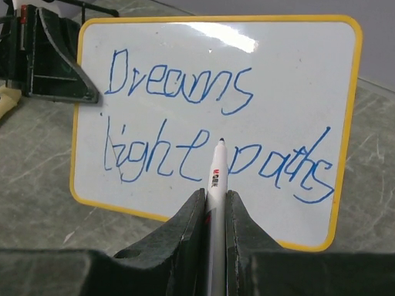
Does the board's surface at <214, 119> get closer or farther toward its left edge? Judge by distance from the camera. Farther
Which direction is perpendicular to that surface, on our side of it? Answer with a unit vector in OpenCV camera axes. [-0.39, -0.01, -0.92]
